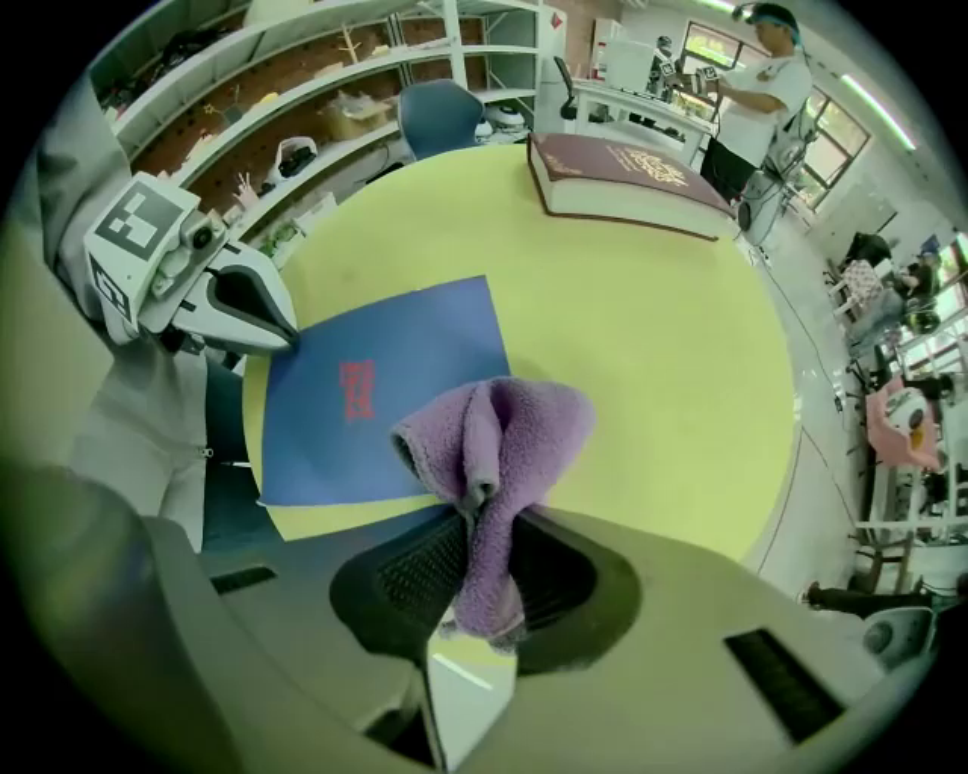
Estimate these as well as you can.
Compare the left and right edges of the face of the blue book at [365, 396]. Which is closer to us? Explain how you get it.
Normal (right, down, forward): (-0.10, -0.30, -0.95)
Result: The right edge.
